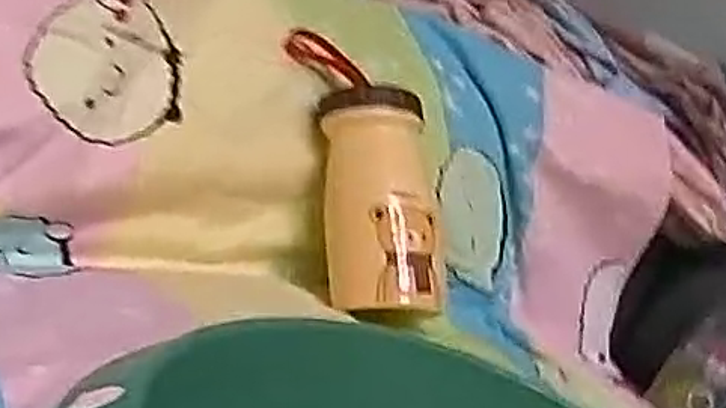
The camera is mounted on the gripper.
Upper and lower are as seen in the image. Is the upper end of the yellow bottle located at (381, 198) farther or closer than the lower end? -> Farther.
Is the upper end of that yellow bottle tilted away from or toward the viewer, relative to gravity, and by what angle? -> Away from the viewer by 32°.
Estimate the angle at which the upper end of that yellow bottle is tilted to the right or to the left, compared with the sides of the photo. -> To the left by 5°.
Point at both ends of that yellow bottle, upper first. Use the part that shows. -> (368, 84) and (389, 312)
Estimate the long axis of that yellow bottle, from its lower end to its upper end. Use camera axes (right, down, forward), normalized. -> (-0.04, -0.94, 0.35)
